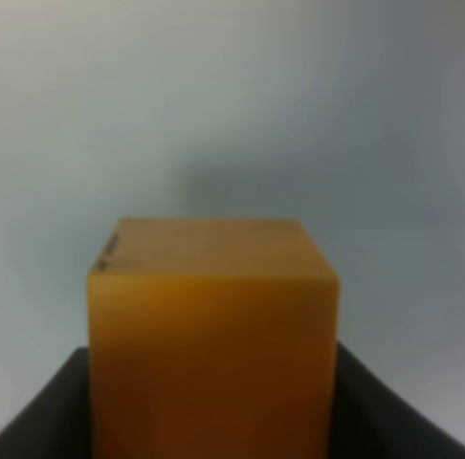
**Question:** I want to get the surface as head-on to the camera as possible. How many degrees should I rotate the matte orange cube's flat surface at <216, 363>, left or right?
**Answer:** Turn it 3° left

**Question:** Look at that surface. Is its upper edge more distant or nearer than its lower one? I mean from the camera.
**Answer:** Nearer

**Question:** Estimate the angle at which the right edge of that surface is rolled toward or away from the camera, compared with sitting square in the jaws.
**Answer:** 1° toward the camera

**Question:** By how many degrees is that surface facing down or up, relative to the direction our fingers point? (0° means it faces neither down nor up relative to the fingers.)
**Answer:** 9° up

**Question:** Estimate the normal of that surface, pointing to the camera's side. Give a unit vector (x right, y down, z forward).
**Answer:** x=0.08, y=0.22, z=-0.97

